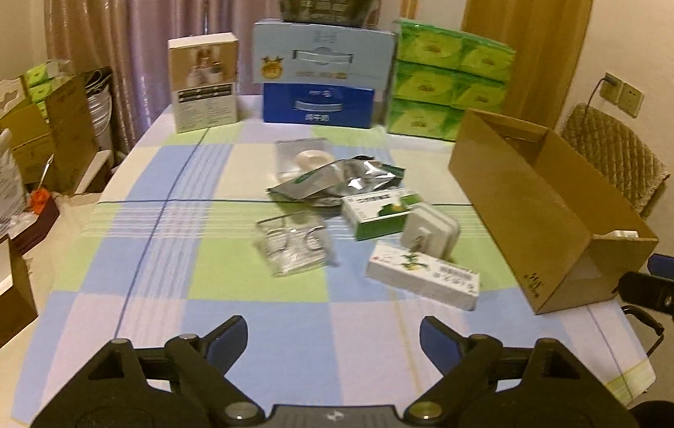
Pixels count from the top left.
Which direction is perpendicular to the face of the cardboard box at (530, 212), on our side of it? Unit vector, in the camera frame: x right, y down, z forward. (-0.99, 0.01, -0.13)
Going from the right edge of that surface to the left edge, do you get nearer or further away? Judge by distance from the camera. further away
